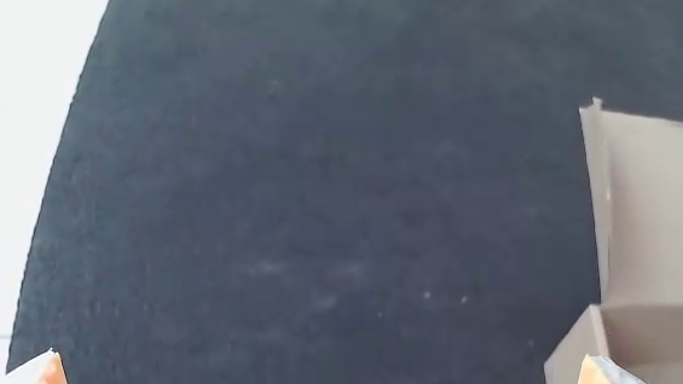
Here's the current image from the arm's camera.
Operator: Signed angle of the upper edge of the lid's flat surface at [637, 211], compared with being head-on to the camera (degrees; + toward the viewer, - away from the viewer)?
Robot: -26
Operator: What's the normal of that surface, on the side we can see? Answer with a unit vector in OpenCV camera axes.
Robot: (0.07, -0.42, -0.90)
